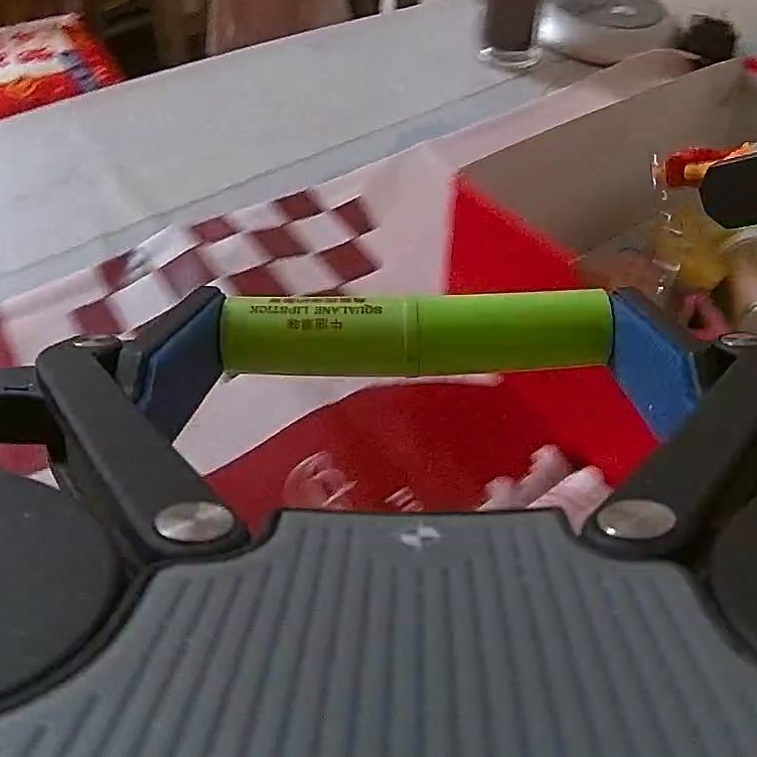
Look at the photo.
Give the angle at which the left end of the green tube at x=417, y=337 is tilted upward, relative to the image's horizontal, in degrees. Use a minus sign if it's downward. -1
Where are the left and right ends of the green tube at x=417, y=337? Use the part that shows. x=220, y=335 and x=612, y=327
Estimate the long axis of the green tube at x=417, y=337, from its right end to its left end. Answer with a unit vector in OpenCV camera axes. x=-1.00, y=0.01, z=0.02
